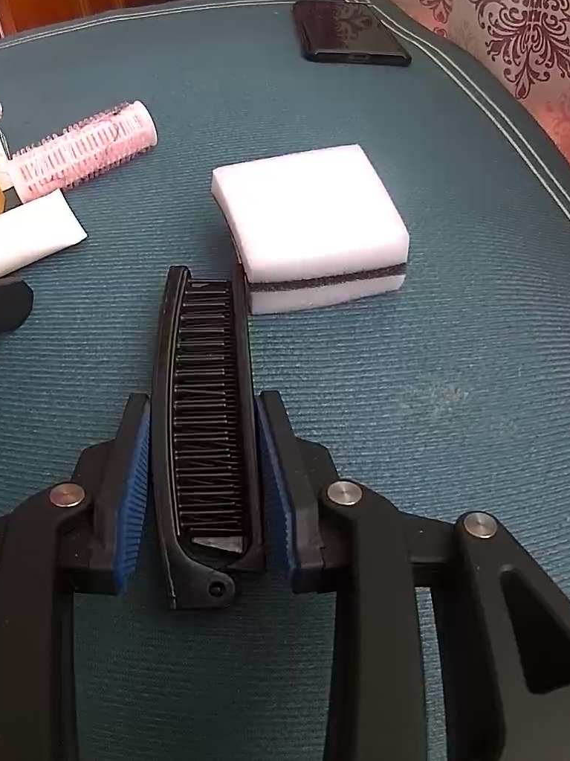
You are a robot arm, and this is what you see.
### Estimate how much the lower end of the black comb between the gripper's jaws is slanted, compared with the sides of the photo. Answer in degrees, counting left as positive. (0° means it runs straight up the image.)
-4

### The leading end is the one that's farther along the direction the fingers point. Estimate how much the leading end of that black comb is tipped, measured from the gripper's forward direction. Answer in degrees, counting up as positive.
35

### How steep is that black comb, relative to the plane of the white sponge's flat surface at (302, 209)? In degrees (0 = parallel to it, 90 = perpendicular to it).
6 degrees

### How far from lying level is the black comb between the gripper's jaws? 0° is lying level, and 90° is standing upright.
1 degree

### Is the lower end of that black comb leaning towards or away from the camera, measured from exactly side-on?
towards

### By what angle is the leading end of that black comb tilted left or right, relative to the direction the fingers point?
left by 4 degrees

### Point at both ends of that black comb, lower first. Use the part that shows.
(218, 608) and (194, 265)

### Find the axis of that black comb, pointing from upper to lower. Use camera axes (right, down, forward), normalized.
x=0.16, y=0.88, z=-0.45

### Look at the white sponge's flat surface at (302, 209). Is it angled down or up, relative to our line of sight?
up

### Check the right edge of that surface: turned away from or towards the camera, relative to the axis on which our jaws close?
towards

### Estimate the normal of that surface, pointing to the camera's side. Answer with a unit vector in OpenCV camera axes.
x=-0.07, y=-0.36, z=-0.93

